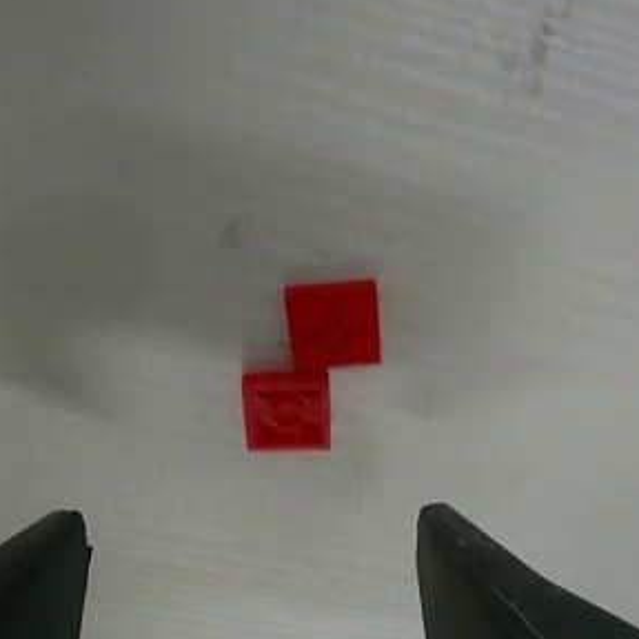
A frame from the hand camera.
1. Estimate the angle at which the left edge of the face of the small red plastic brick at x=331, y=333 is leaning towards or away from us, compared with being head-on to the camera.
3° towards us
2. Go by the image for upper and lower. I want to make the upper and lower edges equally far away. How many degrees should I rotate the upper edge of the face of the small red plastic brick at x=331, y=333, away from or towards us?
Turn it 28° away from us
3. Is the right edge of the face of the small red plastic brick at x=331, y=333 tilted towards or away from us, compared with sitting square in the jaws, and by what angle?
0°
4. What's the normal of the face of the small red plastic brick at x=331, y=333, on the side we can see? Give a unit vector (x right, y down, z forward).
x=0.03, y=0.46, z=-0.89
